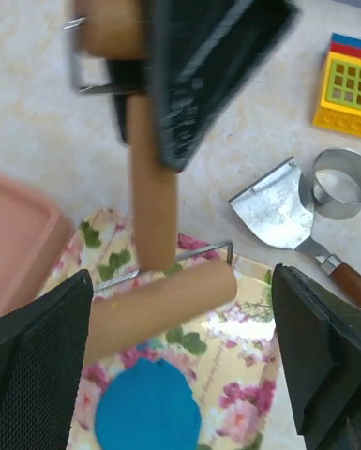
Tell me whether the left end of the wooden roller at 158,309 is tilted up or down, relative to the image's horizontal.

down

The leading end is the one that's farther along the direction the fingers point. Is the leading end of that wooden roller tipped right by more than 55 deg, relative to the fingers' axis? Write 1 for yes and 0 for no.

1

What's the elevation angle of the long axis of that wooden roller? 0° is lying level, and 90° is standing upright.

1 deg

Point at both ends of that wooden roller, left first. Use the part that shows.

76,343 and 235,276

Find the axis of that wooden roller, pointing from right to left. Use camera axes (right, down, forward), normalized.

x=-0.91, y=0.34, z=-0.24

